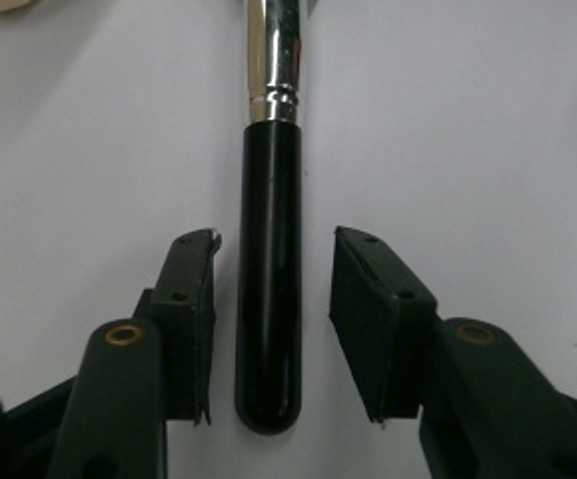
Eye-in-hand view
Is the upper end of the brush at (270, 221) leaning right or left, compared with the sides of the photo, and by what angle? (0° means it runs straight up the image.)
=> 1 degree right
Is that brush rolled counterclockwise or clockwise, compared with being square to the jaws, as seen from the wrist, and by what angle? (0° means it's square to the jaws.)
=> 3 degrees clockwise
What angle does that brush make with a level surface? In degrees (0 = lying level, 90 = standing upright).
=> 2 degrees
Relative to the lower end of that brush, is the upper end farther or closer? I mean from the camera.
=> farther
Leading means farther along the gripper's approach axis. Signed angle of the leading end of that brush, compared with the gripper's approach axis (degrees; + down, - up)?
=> -60
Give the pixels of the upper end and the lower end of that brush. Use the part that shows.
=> (275, 0) and (265, 434)
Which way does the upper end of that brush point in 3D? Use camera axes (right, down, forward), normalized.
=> x=0.01, y=-0.97, z=0.23
